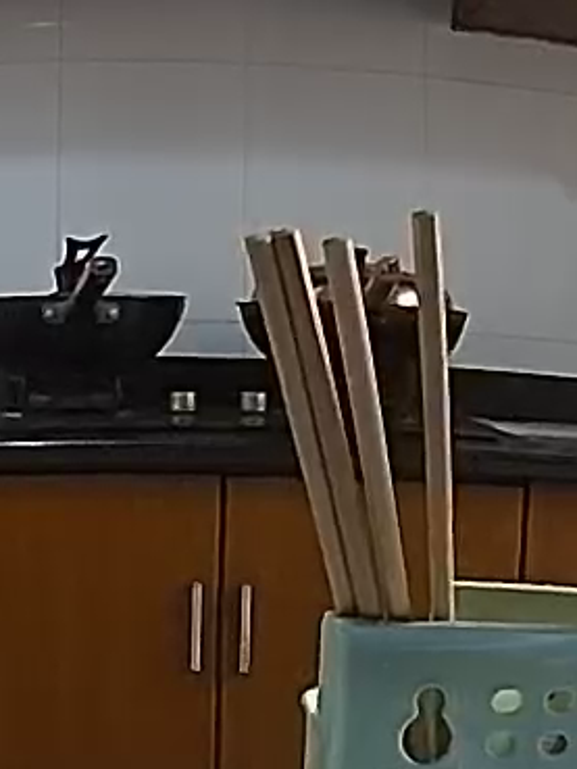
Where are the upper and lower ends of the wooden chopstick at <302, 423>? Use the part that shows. <252, 233> and <349, 614>
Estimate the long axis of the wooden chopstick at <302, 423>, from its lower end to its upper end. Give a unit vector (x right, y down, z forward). [-0.22, -0.88, -0.41]
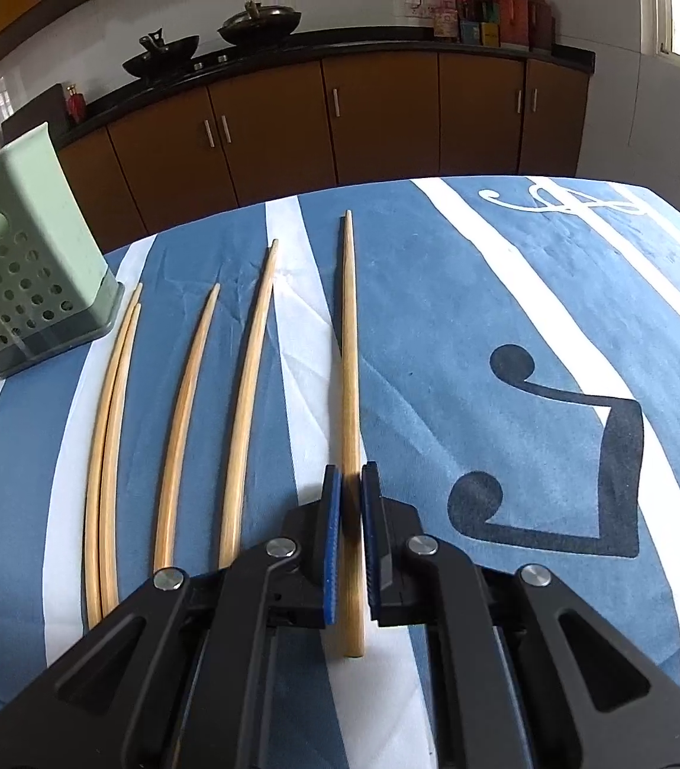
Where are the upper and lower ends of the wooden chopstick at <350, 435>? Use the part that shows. <348, 210> and <353, 657>
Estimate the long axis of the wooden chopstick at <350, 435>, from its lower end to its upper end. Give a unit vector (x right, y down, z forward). [0.01, -0.80, 0.60]
